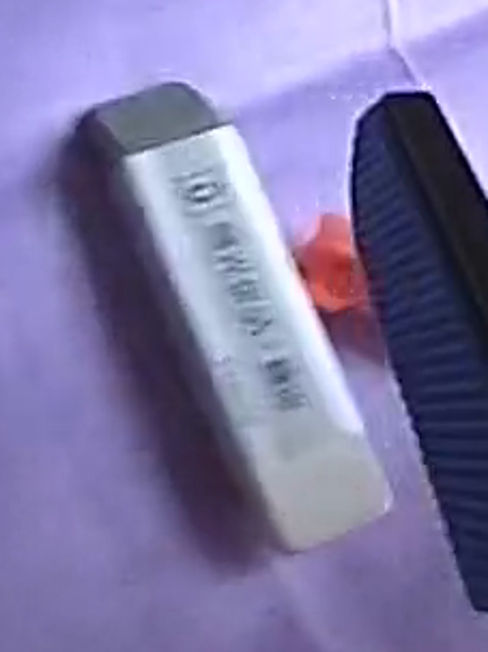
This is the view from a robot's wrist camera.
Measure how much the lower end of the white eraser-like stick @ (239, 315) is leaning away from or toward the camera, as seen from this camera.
7 degrees toward

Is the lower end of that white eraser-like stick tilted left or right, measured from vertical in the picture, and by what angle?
22 degrees right

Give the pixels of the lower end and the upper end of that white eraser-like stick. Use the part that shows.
(332, 542) and (147, 84)

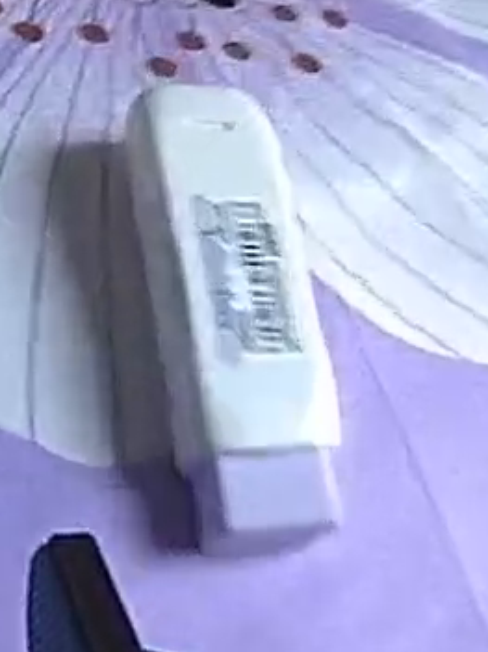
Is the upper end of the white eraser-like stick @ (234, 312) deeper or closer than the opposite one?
Deeper

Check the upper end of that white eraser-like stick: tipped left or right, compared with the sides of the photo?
Left

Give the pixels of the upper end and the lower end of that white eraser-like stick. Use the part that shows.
(191, 78) and (266, 547)

